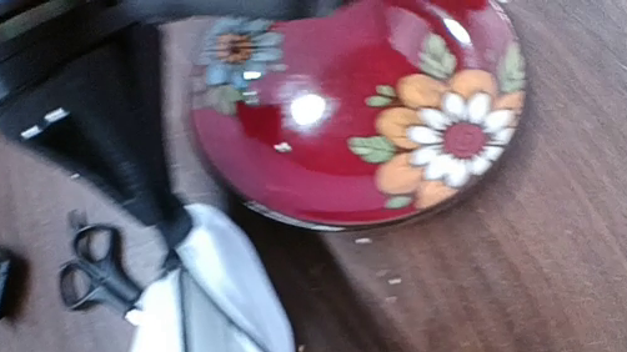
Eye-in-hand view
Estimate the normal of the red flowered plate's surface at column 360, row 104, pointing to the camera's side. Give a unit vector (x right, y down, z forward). [-0.25, -0.35, -0.90]
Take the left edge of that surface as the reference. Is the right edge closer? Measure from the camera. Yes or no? yes
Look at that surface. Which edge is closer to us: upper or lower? the lower edge
